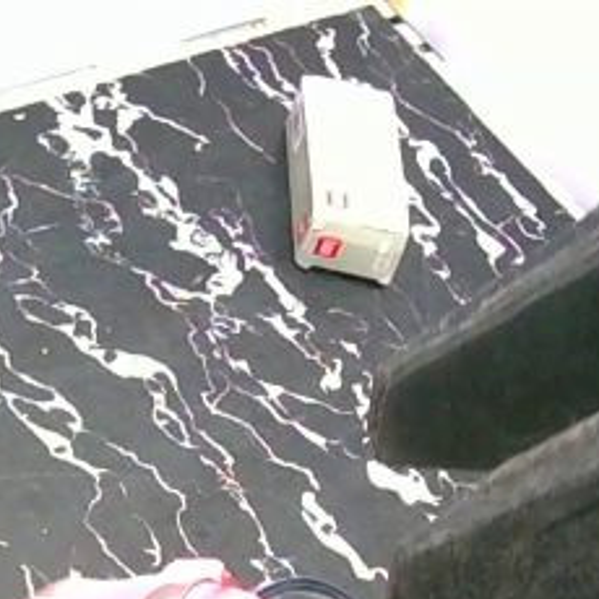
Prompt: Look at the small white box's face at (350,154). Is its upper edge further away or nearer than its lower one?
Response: Further away.

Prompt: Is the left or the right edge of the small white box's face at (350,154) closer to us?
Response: Left.

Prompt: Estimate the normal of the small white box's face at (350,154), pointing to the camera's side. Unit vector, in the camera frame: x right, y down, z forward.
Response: x=0.27, y=-0.66, z=-0.70

